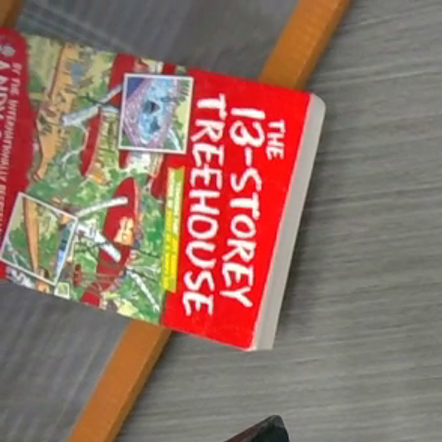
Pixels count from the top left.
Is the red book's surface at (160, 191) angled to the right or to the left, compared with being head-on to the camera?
To the left.

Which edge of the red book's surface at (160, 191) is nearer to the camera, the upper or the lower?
The lower edge.

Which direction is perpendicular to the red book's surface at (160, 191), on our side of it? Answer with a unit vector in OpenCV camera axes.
(-0.54, -0.19, -0.82)

